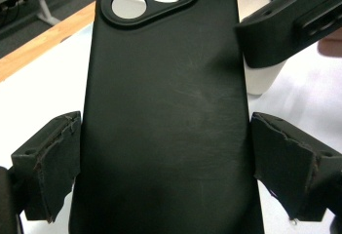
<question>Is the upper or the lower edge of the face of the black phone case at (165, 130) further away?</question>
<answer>The upper edge</answer>
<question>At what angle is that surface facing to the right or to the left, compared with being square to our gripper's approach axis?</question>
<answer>2° to the right</answer>
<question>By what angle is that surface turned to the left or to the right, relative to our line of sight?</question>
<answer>7° to the right</answer>
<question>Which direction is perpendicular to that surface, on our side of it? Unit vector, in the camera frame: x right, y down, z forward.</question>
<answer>x=0.15, y=-0.22, z=-0.97</answer>
